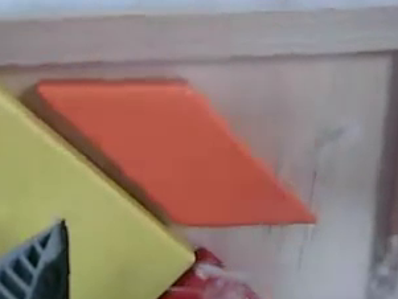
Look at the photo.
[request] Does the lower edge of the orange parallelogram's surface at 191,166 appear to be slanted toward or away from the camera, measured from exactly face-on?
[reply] away
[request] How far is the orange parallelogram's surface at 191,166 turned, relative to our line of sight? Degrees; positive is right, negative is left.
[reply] 17
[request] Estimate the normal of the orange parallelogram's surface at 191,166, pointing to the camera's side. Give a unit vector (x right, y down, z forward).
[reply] [0.27, 0.39, -0.88]
